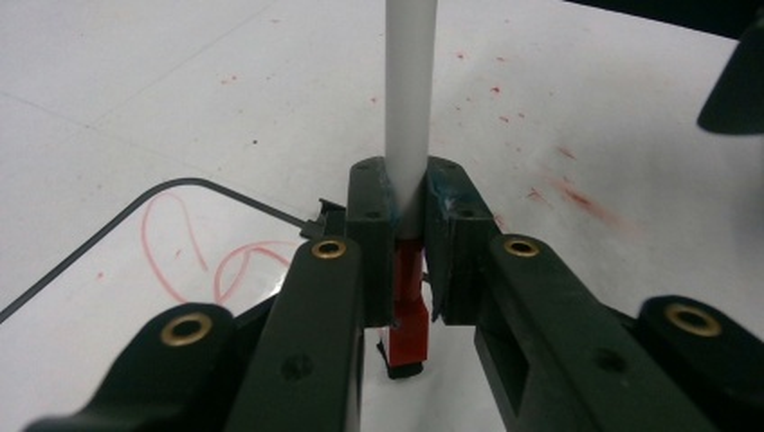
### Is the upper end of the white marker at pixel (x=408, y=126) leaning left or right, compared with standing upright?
Left

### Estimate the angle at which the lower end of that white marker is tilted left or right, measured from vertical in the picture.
0 deg

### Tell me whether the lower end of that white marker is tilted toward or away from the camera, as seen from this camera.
Away from the camera

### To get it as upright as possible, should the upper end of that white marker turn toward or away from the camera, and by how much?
Turn it 28 deg toward the camera

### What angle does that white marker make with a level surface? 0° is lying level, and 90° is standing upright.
61 deg

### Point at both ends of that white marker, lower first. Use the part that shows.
(x=407, y=238) and (x=408, y=0)

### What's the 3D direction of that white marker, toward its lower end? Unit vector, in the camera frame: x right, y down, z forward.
(0.02, 0.92, 0.39)

